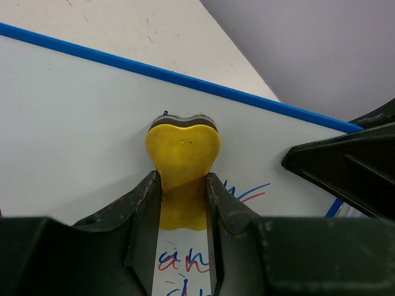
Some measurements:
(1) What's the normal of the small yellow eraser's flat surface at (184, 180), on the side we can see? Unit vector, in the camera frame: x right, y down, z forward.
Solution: x=0.09, y=0.42, z=-0.90
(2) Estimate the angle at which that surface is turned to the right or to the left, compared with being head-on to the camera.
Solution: right by 3 degrees
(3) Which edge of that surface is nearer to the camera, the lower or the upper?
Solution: upper
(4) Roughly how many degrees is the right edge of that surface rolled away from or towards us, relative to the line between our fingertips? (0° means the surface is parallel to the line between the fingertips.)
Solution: away by 4 degrees
